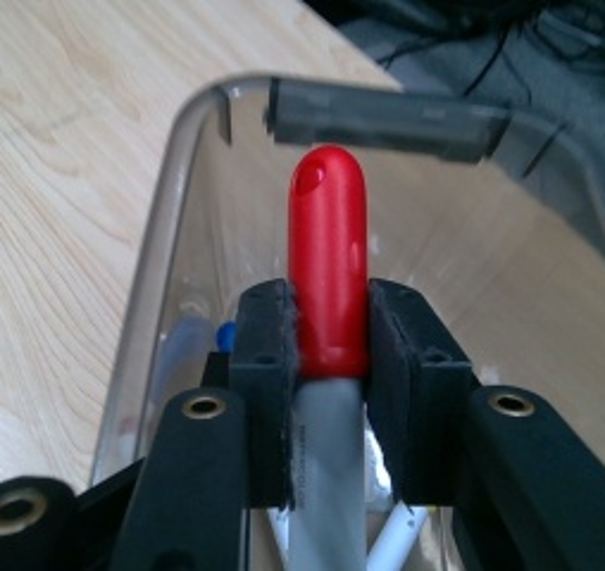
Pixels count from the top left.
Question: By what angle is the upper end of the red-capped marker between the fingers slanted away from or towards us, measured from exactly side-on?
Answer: away by 21°

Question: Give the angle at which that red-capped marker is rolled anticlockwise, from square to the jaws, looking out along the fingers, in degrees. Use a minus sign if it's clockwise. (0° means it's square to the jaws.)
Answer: 0

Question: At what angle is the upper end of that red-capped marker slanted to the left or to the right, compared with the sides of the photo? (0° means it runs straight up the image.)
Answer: left by 2°

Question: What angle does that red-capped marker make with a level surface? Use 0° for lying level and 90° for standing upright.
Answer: 12°

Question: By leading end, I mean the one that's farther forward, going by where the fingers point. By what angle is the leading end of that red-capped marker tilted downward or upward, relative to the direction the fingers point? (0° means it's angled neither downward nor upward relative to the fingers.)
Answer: up by 55°

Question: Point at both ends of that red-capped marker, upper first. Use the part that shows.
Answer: column 327, row 146 and column 334, row 379

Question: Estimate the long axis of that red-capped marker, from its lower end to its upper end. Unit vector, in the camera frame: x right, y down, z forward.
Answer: (-0.01, -0.95, 0.30)

